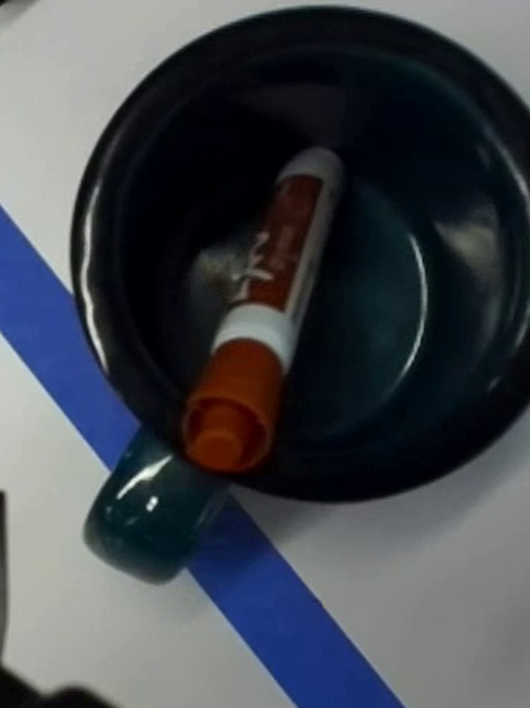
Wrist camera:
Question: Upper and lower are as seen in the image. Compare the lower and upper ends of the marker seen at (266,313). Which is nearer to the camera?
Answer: Lower.

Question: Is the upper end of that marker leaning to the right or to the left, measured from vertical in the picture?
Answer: Right.

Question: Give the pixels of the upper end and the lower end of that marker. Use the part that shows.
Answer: (322,148) and (212,472)

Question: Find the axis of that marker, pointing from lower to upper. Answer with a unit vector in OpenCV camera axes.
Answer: [0.18, -0.58, 0.79]

